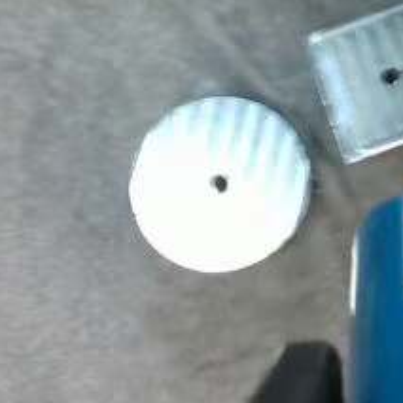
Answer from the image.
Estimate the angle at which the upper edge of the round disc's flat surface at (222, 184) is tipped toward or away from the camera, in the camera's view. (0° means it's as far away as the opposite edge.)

Away by 2 deg.

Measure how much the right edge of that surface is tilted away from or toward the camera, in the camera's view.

Toward by 4 deg.

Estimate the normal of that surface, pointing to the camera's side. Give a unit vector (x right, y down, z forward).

x=-0.09, y=-0.03, z=-1.00

